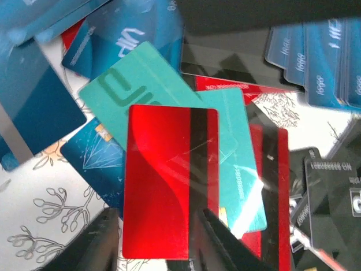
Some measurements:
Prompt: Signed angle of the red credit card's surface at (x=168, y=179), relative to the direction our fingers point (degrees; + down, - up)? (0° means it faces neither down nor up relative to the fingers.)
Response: -33

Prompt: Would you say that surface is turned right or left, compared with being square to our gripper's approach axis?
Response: Right.

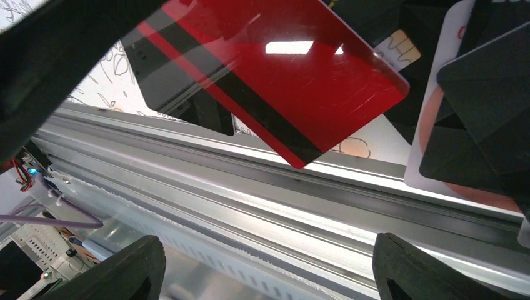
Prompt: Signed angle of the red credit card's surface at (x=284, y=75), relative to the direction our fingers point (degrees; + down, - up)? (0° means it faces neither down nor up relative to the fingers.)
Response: 19

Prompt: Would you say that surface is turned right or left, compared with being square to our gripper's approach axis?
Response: Left.

